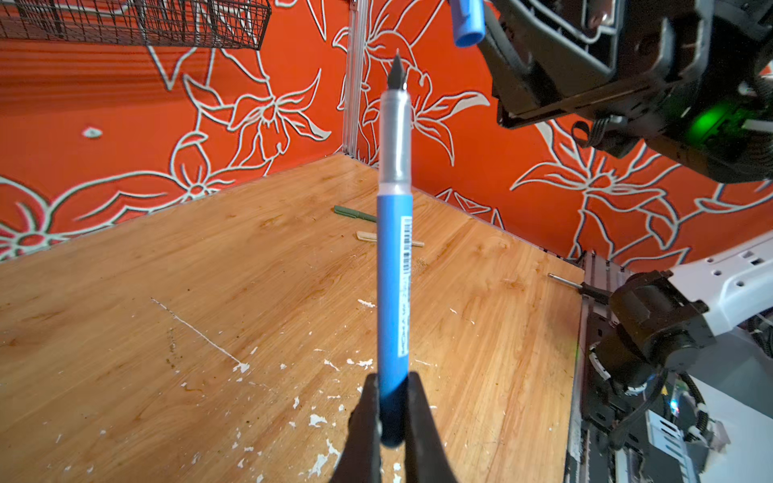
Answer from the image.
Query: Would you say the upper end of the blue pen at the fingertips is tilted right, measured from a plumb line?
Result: No.
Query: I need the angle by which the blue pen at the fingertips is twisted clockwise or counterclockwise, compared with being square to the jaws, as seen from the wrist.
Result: Clockwise by 1 degree.
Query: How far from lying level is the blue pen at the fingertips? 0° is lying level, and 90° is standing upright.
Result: 58 degrees.
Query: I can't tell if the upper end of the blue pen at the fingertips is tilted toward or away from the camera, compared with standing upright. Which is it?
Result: Away from the camera.
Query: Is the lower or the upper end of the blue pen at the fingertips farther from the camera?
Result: The lower end.
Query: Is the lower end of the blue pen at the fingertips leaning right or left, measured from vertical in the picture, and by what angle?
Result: Left by 1 degree.
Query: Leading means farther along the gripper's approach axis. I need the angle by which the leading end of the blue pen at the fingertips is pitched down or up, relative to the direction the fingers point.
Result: Up by 69 degrees.
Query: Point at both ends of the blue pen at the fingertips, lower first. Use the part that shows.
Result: (392, 446) and (396, 52)
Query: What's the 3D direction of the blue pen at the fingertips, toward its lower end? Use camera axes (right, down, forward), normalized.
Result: [-0.01, 0.99, 0.12]
